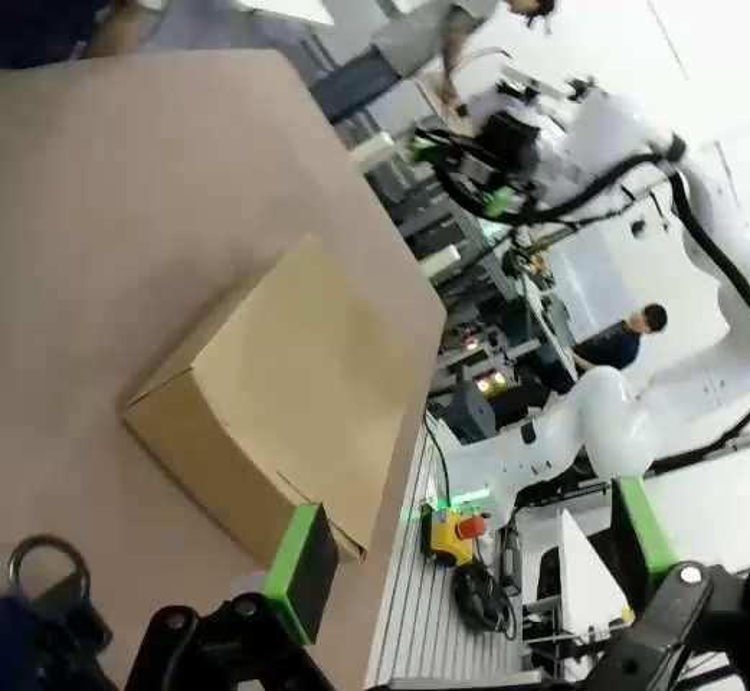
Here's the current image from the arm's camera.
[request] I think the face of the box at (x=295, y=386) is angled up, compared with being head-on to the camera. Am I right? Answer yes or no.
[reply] yes
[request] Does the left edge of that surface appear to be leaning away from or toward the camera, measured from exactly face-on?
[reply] toward the camera
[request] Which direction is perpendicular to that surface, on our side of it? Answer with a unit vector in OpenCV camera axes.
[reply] [0.81, -0.39, -0.43]
